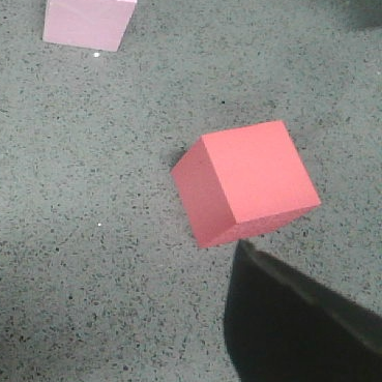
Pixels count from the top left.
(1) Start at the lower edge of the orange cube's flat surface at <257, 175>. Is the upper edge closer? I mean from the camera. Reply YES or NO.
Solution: NO
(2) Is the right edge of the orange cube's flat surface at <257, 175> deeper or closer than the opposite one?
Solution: deeper
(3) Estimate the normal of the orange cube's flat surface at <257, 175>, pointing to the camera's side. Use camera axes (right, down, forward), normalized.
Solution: [0.37, -0.35, -0.86]
